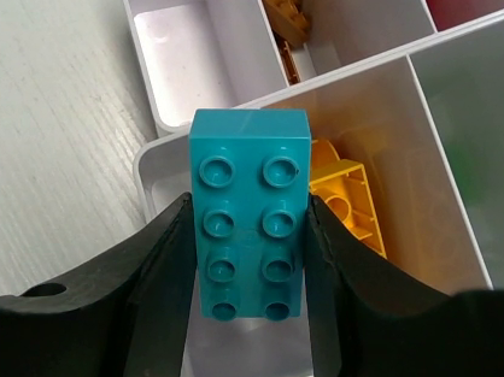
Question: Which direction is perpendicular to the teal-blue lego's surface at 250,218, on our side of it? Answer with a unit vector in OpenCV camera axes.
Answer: [-0.05, 0.43, -0.90]

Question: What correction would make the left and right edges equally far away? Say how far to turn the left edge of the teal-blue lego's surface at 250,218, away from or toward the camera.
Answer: turn it toward the camera by 3°

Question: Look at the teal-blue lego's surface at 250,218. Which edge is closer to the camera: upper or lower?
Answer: upper

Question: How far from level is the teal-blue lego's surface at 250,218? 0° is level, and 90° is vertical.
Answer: 35°

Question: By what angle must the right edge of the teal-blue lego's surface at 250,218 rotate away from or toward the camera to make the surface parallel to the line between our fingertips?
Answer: 0°

